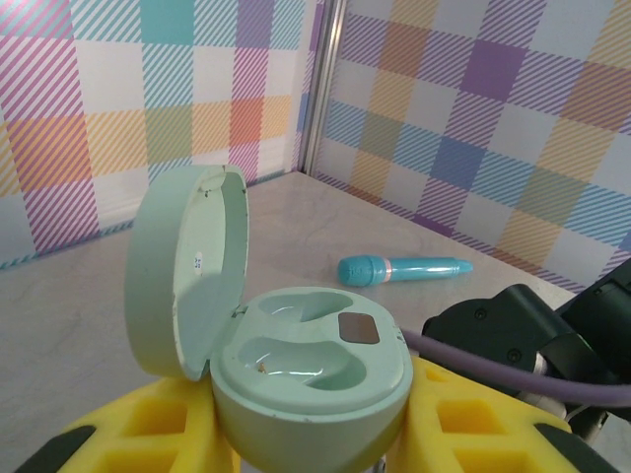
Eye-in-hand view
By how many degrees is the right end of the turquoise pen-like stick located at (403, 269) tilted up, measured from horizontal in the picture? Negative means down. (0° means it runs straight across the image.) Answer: 2
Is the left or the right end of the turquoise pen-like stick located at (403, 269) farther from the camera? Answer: right
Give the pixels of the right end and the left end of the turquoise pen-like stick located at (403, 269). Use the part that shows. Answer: (472, 266) and (338, 271)
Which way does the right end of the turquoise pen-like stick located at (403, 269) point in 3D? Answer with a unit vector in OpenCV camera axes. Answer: (0.89, 0.01, 0.46)
